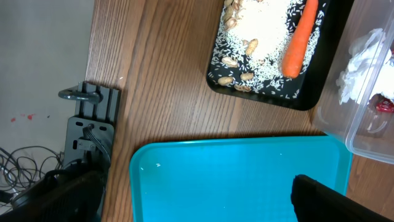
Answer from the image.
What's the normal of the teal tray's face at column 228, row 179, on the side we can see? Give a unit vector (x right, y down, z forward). (0.09, 0.22, -0.97)
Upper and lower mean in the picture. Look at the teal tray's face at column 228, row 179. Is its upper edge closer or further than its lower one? Closer.
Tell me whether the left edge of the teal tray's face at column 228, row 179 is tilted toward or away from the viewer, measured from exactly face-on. Toward the viewer.
